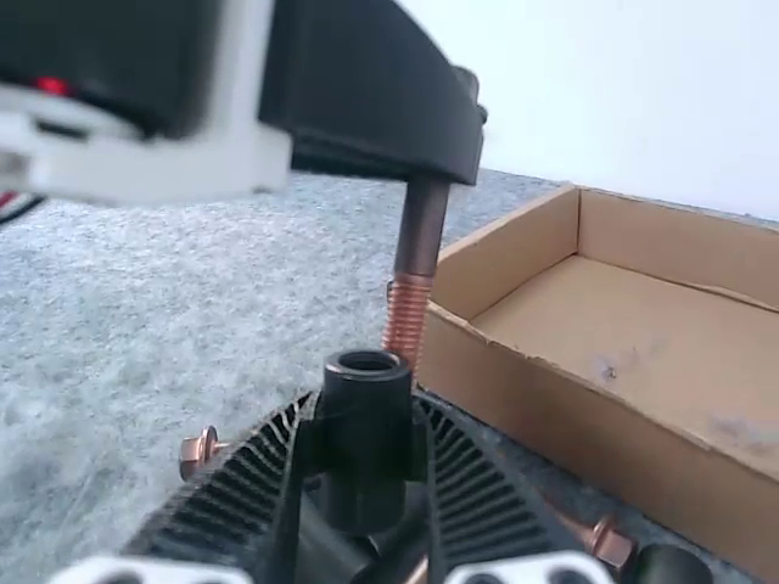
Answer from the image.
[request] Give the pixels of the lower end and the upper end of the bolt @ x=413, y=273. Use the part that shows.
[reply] x=397, y=367 and x=430, y=178
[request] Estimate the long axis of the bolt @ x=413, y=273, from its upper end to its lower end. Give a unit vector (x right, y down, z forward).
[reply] [-0.14, 0.92, 0.38]
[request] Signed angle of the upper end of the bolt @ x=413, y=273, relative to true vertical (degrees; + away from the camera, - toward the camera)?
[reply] 7
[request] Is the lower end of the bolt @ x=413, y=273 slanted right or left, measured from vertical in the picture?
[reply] Left.
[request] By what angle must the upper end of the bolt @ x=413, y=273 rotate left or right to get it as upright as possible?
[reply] Turn it left by 8°.
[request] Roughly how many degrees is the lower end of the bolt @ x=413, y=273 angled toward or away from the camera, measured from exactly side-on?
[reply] Away by 20°.
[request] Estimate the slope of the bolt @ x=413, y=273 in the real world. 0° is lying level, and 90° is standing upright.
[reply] 79°.
